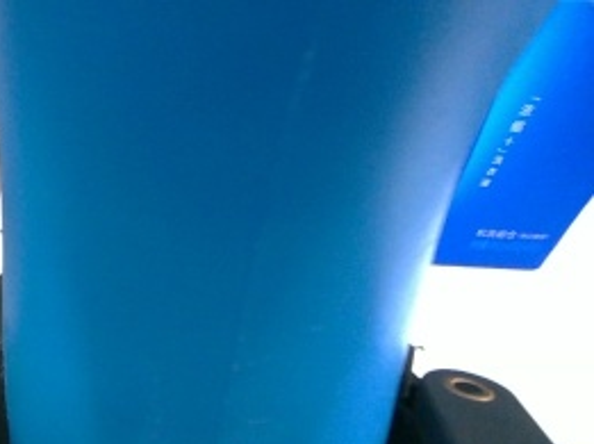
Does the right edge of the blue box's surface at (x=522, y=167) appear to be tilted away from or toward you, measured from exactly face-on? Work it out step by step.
Normal (right, down, forward): x=0.25, y=0.53, z=-0.81
Result: away
